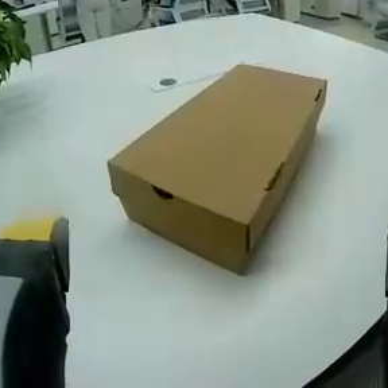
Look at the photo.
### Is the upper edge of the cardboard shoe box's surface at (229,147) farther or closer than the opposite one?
farther

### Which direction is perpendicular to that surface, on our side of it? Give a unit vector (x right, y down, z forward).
(-0.09, -0.69, -0.72)

